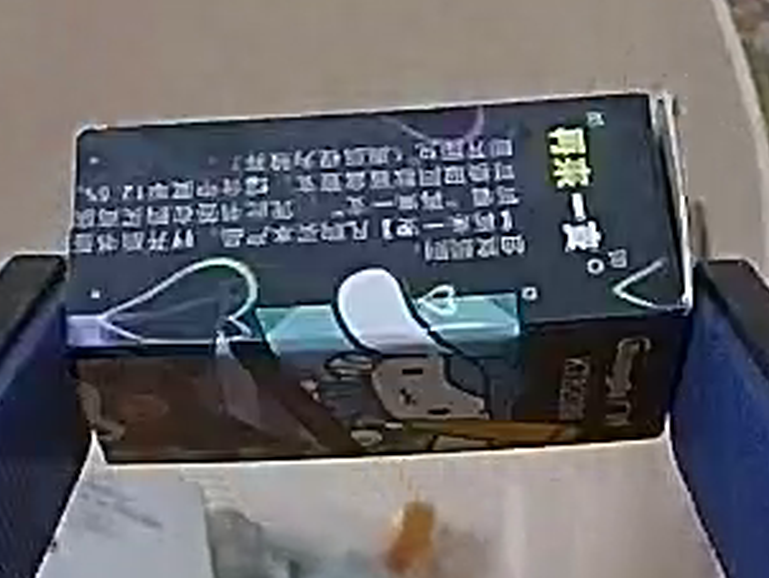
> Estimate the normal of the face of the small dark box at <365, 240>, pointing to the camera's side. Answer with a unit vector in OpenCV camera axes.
[-0.01, -0.54, -0.84]
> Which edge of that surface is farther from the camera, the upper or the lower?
Upper.
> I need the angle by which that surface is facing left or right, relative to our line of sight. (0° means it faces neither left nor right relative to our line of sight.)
1 degree left.
